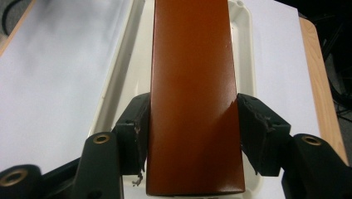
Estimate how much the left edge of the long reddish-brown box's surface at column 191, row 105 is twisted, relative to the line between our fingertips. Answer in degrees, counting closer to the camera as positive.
3

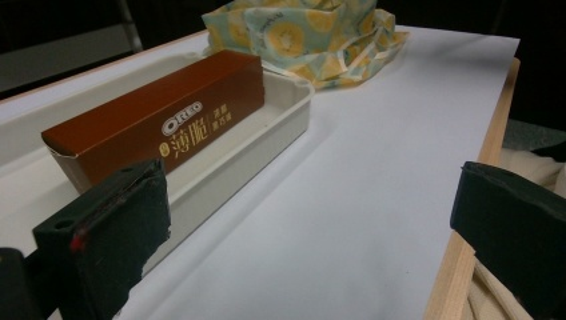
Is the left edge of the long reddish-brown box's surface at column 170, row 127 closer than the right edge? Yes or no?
yes

